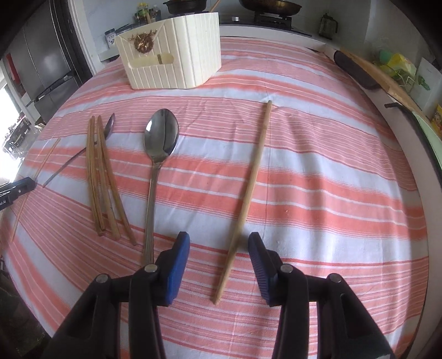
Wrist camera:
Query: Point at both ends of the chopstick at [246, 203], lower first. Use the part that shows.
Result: [214, 304] and [269, 100]
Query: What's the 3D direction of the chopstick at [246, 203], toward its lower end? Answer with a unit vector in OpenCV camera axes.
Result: (-0.30, 0.82, -0.49)
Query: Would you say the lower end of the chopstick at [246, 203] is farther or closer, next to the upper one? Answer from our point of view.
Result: closer
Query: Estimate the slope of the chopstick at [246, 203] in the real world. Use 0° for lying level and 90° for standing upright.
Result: 1°
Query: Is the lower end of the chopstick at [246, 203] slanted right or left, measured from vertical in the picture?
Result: left
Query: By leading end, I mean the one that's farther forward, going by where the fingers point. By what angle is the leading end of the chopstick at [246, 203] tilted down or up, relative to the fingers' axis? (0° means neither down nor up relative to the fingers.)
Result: up by 48°
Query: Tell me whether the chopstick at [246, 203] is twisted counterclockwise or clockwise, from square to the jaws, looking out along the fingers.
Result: clockwise
